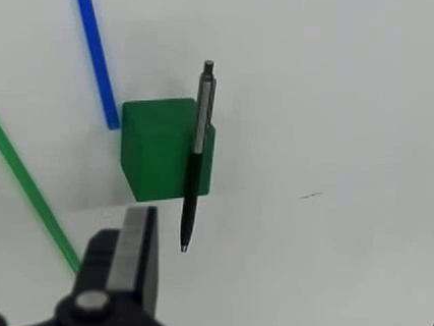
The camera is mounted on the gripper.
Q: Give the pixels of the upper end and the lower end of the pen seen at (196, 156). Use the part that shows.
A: (210, 60) and (182, 251)
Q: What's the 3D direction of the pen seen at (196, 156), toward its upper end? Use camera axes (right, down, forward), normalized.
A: x=0.14, y=-0.86, z=-0.49
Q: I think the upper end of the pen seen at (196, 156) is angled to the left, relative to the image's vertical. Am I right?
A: no
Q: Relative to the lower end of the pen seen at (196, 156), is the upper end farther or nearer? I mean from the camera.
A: nearer
